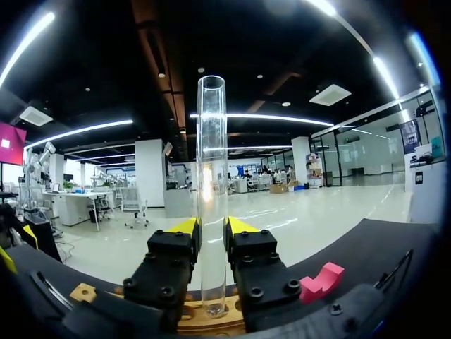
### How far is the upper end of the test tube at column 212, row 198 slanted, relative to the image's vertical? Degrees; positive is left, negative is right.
0

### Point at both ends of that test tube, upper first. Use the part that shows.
column 213, row 75 and column 213, row 317

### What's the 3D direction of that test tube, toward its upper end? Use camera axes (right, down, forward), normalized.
(-0.01, -1.00, 0.06)

